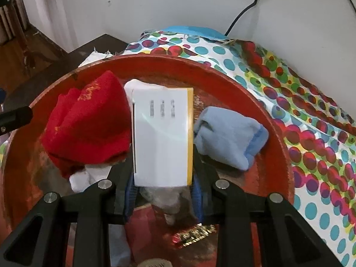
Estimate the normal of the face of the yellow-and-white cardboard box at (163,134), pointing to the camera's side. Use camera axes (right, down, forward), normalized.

[0.04, -0.26, -0.96]

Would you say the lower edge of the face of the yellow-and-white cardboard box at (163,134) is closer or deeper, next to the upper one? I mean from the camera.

Closer.

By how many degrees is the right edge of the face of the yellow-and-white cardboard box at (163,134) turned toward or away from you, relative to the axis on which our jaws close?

2 degrees toward me.

